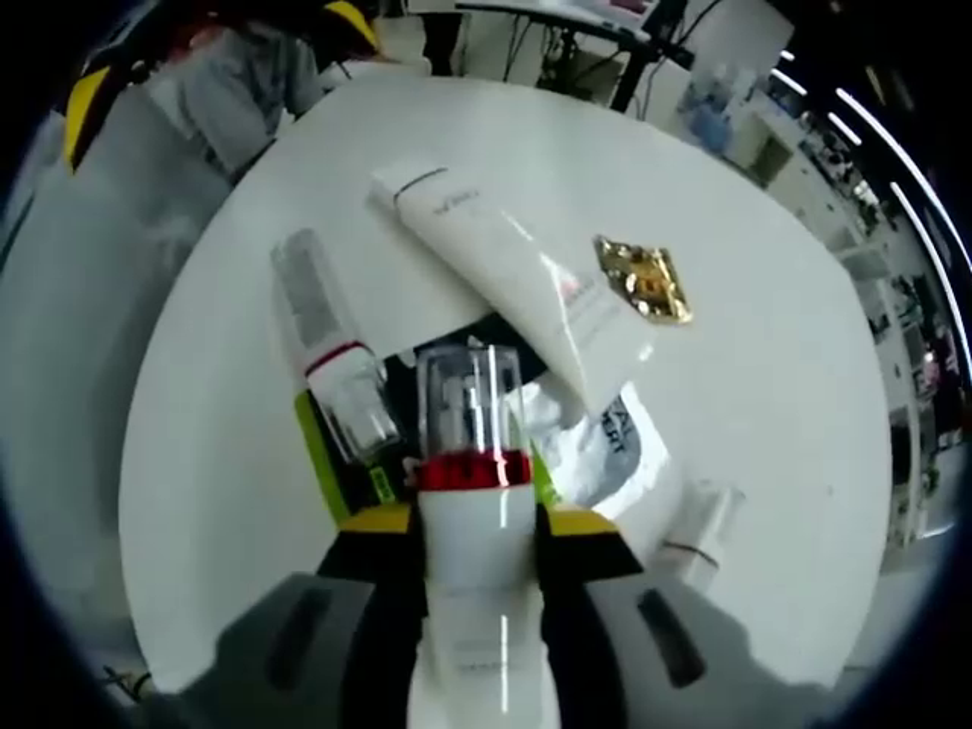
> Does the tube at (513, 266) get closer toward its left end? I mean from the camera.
No
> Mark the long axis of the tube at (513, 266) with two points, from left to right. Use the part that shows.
(385, 162) and (631, 384)
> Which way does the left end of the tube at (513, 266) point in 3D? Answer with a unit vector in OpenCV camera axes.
(-0.69, -0.72, 0.13)
